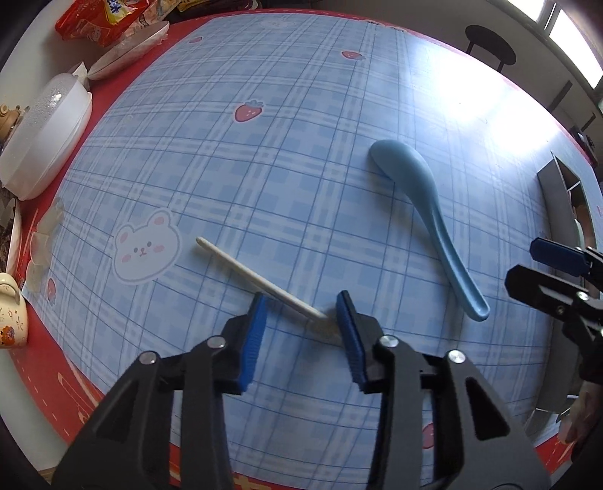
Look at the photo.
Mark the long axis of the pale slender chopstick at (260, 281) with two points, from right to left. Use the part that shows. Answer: (325, 321) and (197, 237)
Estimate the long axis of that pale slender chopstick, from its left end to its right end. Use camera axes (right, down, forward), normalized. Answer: (0.85, 0.50, -0.15)
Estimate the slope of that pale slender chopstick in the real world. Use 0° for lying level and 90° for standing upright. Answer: 0°
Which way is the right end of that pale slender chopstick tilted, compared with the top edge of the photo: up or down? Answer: down
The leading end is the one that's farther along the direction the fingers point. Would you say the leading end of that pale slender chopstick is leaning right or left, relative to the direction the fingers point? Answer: left
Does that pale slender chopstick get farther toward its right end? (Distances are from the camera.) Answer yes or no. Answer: no
